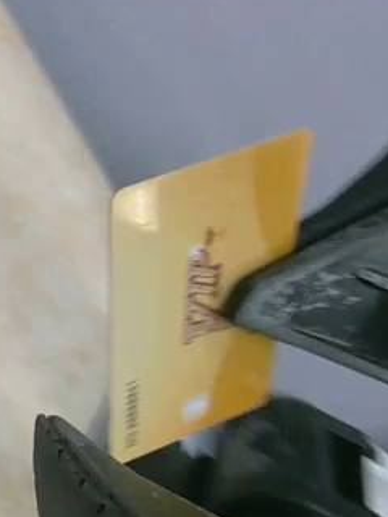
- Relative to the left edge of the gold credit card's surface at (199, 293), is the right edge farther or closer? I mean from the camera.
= farther
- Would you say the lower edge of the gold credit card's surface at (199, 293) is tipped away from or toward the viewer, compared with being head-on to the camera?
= away from the viewer
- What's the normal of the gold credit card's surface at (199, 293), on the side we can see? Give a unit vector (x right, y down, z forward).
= (0.60, 0.43, -0.68)
